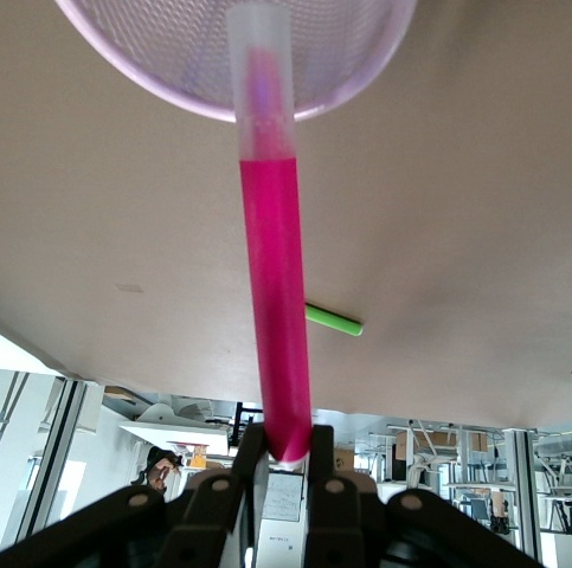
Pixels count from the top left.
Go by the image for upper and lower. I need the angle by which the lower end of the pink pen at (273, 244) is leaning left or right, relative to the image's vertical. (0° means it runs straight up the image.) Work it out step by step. Ends: lower (289, 465); upper (257, 3)
Result: 4° right.
